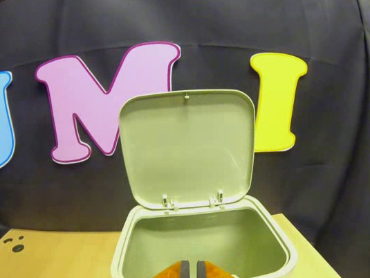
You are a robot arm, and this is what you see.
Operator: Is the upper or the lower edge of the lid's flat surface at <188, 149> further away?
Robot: Lower
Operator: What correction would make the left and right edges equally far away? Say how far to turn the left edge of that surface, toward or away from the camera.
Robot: Turn it away from the camera by 6 degrees
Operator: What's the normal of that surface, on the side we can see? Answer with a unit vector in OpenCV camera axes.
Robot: [0.09, 0.22, -0.97]
